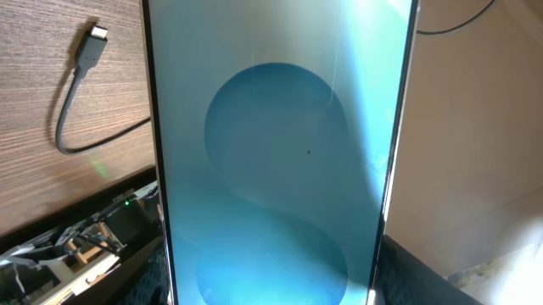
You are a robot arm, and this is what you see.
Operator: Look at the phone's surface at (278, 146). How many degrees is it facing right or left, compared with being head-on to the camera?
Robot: 0 deg
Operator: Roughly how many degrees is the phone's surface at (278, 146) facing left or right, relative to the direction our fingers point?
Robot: 1 deg left
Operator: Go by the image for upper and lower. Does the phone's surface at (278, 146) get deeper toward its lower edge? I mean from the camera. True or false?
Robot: true
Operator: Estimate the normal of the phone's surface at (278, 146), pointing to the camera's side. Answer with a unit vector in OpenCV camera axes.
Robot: [-0.02, 0.29, -0.96]
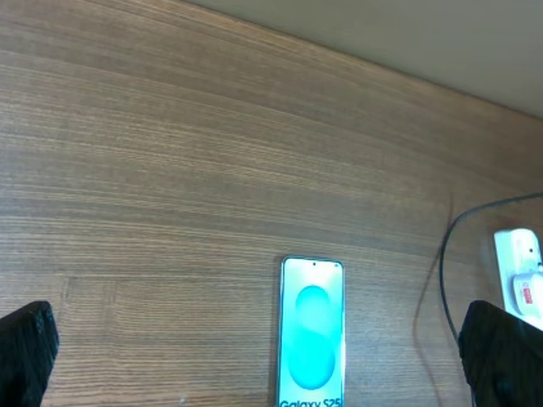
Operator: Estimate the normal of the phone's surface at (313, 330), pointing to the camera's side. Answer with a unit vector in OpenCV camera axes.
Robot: [0.40, -0.18, -0.90]
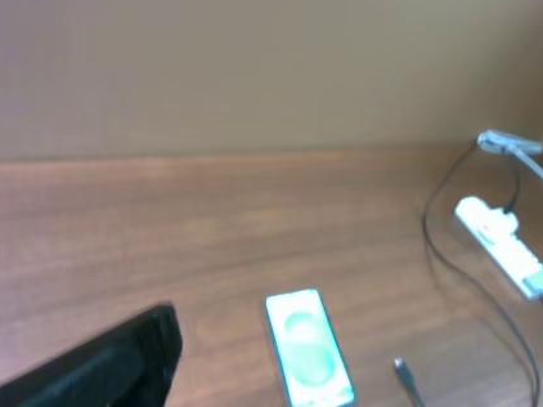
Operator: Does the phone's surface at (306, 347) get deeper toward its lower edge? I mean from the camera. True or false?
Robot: false
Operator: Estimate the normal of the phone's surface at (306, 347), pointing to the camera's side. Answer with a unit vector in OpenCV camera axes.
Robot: [0.16, -0.68, -0.71]
